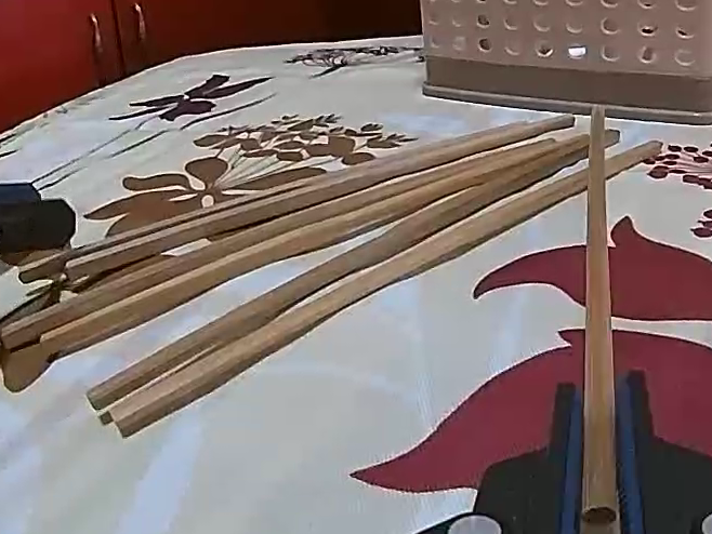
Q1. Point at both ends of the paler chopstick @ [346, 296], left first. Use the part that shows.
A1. [114, 423] and [587, 173]

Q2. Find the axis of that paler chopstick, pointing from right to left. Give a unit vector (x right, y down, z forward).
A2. [-0.81, 0.40, -0.44]

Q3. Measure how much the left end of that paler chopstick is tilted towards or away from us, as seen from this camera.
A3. towards by 29 degrees

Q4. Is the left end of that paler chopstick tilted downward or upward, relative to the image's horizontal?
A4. down

